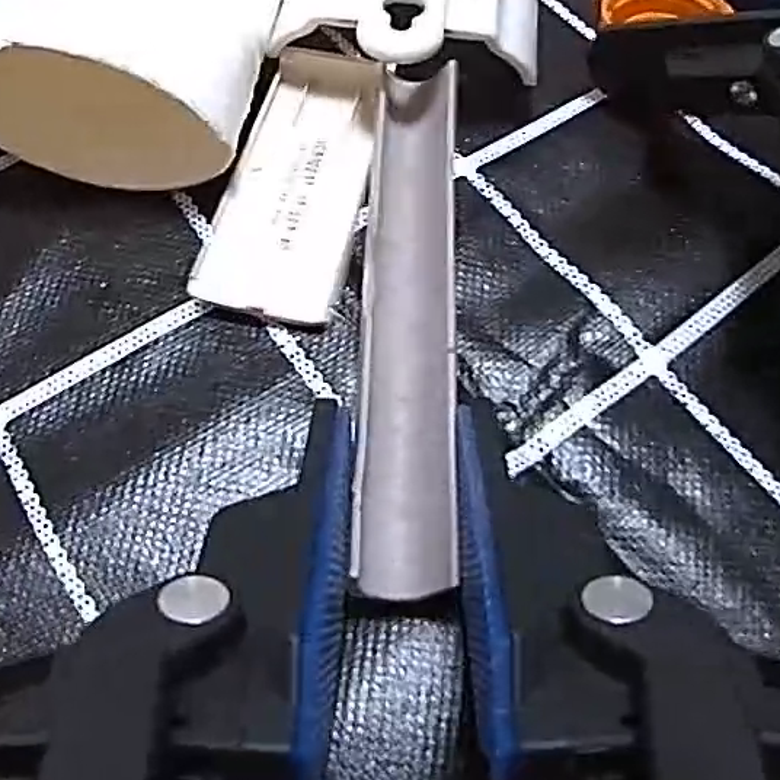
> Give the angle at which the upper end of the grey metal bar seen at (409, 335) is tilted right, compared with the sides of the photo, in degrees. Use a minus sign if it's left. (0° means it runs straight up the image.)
2
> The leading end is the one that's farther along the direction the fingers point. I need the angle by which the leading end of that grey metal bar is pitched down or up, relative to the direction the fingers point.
37° up
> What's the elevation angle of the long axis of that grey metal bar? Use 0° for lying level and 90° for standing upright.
1°
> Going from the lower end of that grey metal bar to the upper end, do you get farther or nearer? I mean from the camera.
Farther
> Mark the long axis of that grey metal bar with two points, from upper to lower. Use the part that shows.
(417, 67) and (400, 602)
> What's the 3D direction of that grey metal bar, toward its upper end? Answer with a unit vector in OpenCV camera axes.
(0.04, -0.90, 0.43)
